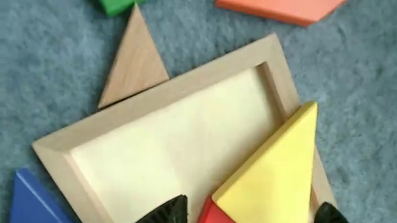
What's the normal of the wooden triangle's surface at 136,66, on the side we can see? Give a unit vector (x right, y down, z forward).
[0.21, 0.10, -0.97]

